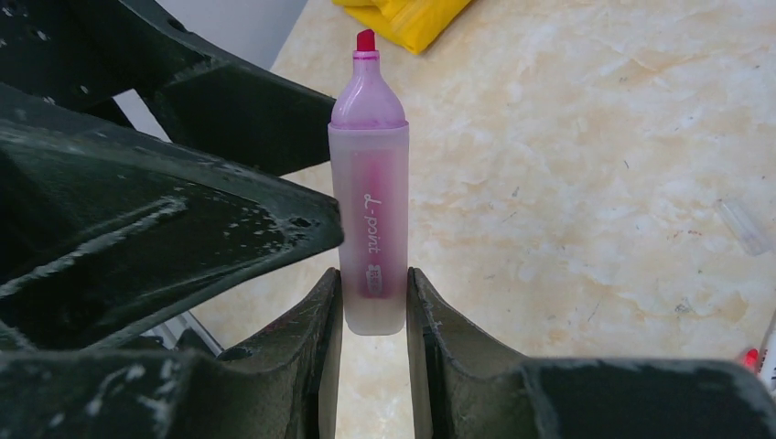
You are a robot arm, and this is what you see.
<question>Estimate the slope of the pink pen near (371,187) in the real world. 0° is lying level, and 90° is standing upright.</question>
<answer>40 degrees</answer>
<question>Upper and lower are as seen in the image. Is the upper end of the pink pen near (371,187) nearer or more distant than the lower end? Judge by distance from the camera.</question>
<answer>nearer</answer>
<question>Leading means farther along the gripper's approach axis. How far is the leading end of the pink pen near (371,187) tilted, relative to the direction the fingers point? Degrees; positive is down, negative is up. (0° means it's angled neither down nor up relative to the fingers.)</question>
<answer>-65</answer>
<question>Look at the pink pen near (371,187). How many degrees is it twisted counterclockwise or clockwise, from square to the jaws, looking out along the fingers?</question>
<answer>2 degrees counterclockwise</answer>
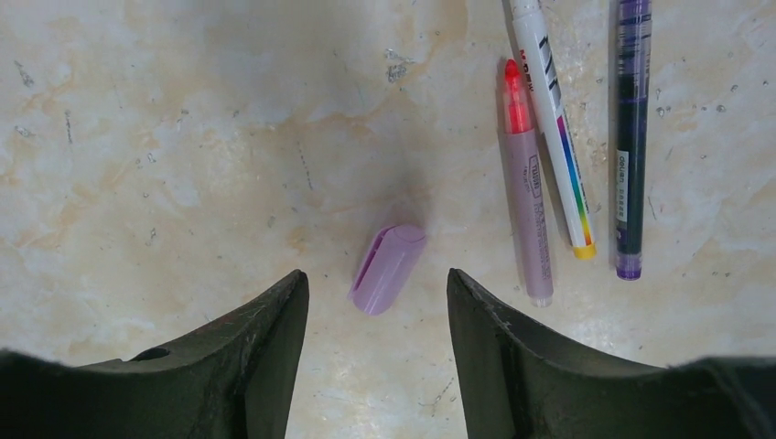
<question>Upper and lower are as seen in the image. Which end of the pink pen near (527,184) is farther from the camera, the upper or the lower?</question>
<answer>lower</answer>
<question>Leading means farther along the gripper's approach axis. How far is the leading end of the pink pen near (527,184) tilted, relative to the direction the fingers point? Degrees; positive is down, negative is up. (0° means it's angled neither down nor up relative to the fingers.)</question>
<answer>-63</answer>
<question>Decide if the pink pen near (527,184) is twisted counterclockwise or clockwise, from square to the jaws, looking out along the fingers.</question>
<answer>counterclockwise</answer>
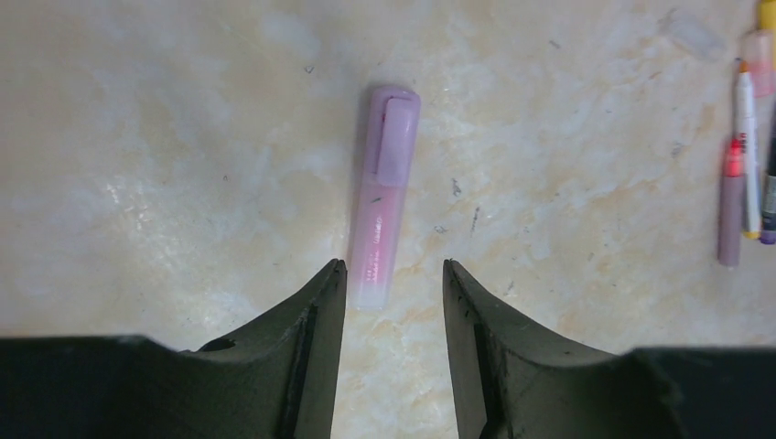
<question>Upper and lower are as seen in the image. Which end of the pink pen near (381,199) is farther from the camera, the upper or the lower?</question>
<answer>lower</answer>
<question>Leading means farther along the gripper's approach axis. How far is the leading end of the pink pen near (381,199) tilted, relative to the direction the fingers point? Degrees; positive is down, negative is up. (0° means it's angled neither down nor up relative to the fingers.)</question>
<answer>-57</answer>
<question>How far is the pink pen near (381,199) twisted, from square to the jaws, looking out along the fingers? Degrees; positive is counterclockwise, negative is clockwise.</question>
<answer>-10</answer>
